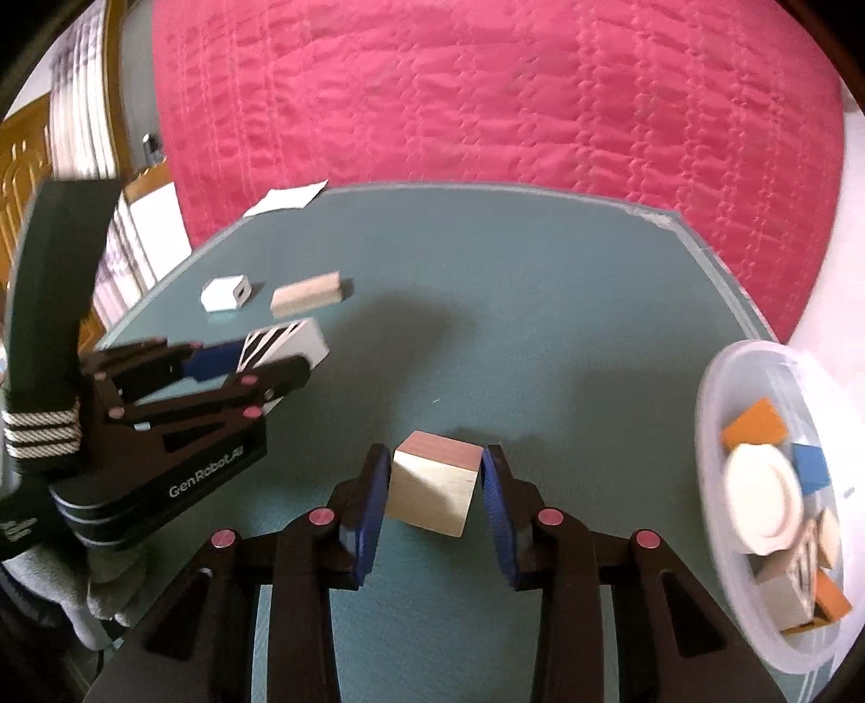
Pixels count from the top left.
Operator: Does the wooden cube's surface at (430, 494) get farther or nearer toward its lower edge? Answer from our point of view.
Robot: farther
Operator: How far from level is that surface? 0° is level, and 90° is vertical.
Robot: 55°
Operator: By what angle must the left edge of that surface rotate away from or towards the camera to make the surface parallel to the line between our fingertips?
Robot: turn it towards the camera by 12°
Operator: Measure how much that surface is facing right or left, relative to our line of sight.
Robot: left by 15°
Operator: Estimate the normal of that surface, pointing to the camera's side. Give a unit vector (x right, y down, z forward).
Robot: x=-0.22, y=0.14, z=-0.97
